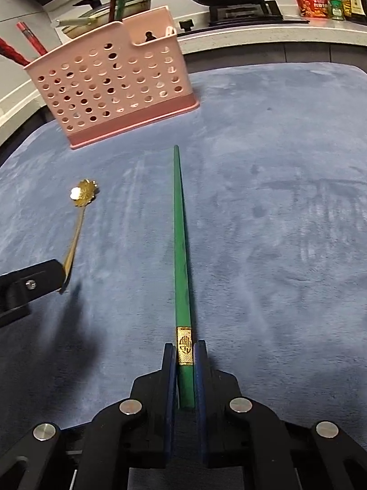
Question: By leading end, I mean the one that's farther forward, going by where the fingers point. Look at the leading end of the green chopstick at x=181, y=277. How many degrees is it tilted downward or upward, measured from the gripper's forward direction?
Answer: Up by 37 deg.

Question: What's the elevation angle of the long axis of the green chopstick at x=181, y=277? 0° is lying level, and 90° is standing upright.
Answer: 5 deg.

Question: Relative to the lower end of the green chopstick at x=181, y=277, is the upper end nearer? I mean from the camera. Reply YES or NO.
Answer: NO

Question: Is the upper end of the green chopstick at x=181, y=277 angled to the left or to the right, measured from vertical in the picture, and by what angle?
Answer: Left by 2 deg.

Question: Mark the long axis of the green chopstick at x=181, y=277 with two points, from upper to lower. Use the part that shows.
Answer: x=176, y=145 and x=187, y=408

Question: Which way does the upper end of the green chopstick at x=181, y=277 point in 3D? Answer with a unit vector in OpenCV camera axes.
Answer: x=-0.04, y=-0.70, z=0.72

